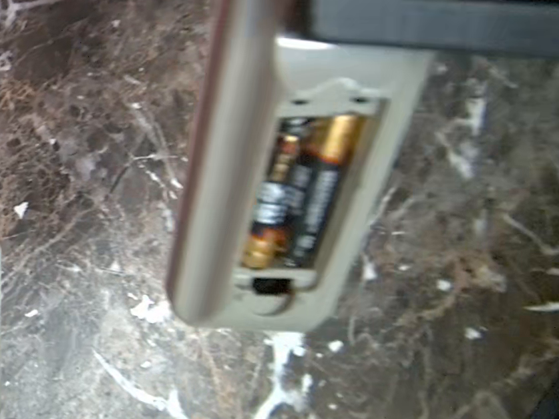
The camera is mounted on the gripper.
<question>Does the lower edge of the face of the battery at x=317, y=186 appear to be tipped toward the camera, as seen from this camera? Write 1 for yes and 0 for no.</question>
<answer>0</answer>
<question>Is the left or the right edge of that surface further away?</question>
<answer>Right.</answer>
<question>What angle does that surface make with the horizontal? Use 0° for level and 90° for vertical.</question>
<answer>33°.</answer>
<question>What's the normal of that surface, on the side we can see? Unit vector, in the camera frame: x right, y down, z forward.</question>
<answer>x=0.44, y=0.46, z=-0.77</answer>
